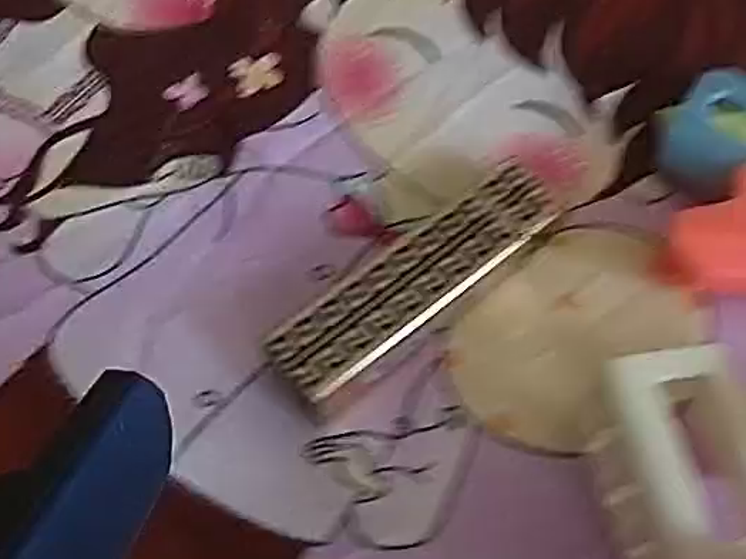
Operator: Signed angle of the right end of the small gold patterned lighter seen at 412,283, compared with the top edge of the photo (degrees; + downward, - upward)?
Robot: -38
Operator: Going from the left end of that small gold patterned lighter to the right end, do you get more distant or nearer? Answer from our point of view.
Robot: More distant
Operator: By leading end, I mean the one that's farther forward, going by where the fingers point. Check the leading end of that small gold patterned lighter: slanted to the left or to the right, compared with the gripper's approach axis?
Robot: Right
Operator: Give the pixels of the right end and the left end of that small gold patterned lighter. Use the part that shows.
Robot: 540,183 and 285,383
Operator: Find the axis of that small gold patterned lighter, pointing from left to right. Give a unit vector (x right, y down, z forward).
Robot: [0.76, -0.58, 0.28]
